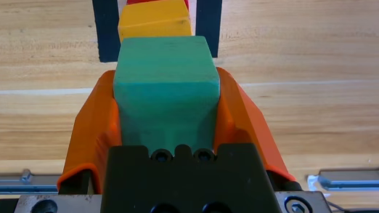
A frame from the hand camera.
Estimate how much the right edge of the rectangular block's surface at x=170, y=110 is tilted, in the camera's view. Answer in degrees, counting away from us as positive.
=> 1
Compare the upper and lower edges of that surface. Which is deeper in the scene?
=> the lower edge
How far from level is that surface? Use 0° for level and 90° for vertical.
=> 2°
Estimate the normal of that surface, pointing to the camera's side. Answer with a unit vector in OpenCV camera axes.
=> [0.07, 0.61, -0.79]
